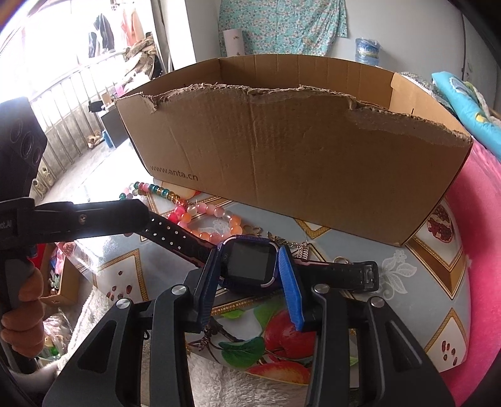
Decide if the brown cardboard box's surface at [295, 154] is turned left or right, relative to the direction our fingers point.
left
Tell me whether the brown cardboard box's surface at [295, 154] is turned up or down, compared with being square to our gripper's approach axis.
down
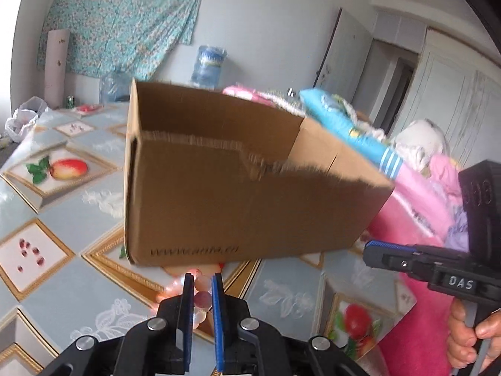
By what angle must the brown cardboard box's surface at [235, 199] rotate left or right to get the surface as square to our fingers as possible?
turn it 16° left
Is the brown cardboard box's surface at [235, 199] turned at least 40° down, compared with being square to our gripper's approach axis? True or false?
false
